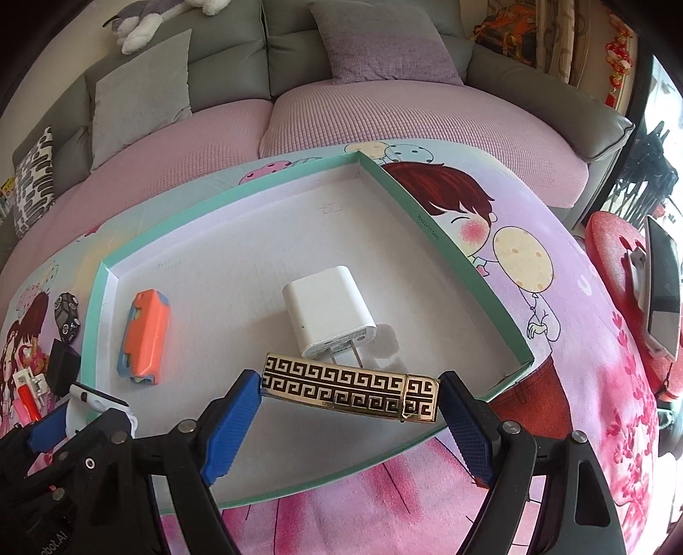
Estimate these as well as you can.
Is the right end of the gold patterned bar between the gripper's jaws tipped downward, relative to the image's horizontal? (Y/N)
Y
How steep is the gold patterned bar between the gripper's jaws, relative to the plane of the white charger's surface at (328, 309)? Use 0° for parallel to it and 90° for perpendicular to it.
5 degrees
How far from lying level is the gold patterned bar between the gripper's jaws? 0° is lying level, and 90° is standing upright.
3 degrees
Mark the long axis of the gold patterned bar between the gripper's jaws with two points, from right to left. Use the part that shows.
(438, 402) and (262, 372)
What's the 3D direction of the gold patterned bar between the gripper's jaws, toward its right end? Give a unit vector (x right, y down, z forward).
(0.97, 0.10, -0.21)
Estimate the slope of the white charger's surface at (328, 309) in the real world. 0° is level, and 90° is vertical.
2 degrees
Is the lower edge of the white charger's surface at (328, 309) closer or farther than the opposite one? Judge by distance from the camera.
closer
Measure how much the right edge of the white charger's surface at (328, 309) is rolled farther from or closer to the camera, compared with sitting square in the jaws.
2 degrees closer
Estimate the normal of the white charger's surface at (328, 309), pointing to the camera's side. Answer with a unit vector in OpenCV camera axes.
(-0.04, -0.57, -0.82)
